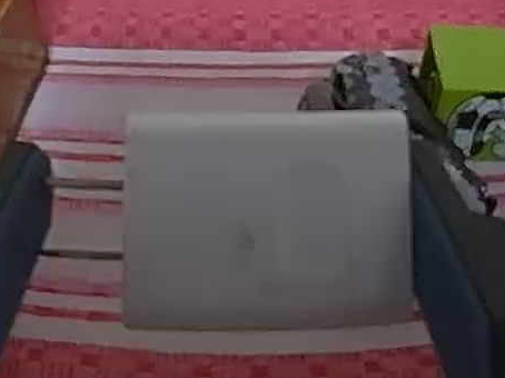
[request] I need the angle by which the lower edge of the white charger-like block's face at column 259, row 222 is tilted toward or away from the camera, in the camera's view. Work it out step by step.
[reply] Normal (right, down, forward): (0.03, -0.10, -0.99)
Result: 3° toward
